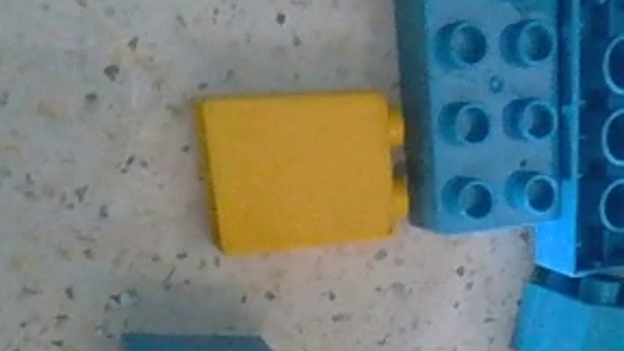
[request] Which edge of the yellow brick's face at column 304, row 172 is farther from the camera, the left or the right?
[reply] Right
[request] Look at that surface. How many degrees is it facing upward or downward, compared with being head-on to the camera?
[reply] 4° down
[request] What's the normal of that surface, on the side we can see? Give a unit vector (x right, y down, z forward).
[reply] [0.24, 0.07, -0.97]
